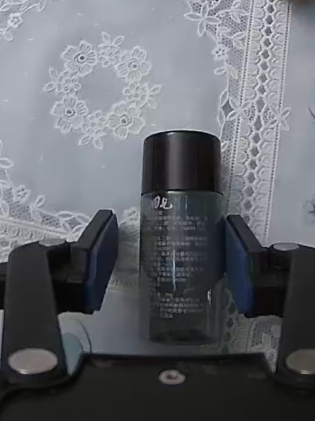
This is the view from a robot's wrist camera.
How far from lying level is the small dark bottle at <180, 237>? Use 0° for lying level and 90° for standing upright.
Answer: 2°
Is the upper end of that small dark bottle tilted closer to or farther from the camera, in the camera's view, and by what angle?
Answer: farther by 4°
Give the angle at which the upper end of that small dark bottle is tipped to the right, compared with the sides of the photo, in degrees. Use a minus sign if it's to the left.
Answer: 2
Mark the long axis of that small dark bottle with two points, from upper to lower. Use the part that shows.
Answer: <183, 130> and <176, 344>
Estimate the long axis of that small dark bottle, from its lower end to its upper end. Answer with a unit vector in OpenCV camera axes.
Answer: (0.04, -0.99, 0.12)
